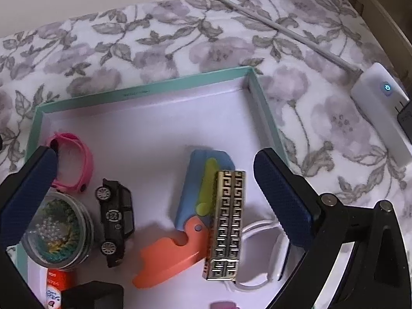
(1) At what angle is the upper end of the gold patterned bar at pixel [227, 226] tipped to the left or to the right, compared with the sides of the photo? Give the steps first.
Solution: Ends: upper [231, 170]; lower [220, 281]
Result: to the right by 5 degrees
